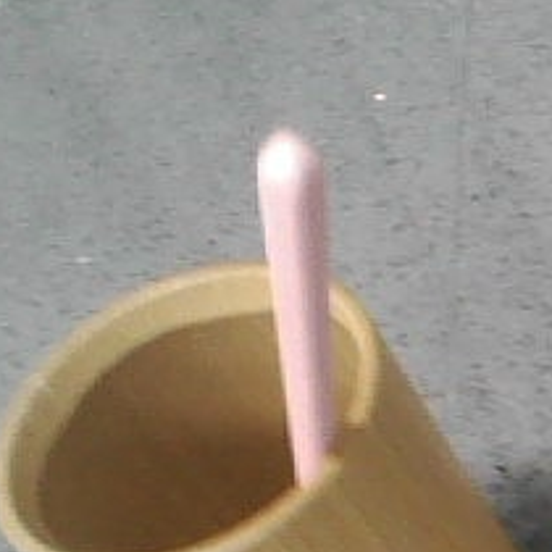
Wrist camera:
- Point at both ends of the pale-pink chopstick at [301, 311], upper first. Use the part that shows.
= [288, 130] and [314, 484]
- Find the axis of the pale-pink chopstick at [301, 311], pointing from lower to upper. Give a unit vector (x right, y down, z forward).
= x=-0.04, y=-0.66, z=-0.75
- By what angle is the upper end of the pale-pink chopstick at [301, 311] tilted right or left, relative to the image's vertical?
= 4° left
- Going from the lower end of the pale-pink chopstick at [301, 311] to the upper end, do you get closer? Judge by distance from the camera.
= yes
